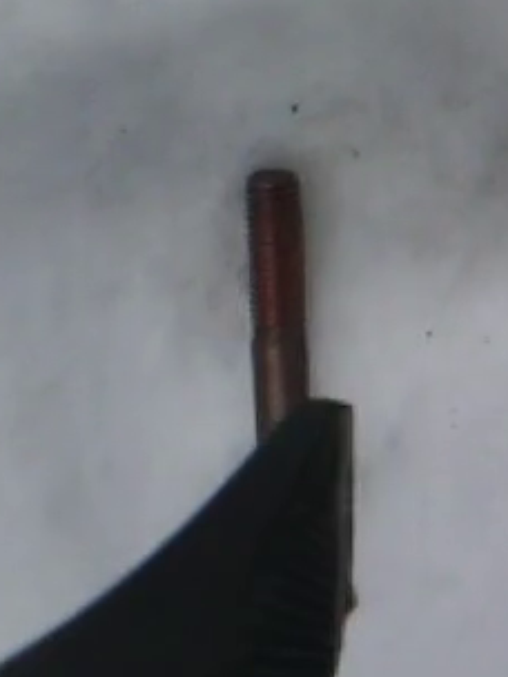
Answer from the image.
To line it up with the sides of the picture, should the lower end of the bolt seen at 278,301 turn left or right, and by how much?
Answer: Turn it 2 degrees left
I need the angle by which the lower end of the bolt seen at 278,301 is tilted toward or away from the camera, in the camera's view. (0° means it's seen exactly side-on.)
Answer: 18 degrees away
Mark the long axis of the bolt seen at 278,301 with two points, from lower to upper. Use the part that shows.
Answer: 281,438 and 274,168
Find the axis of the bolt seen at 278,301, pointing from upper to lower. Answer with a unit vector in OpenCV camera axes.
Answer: [0.04, 0.94, 0.33]
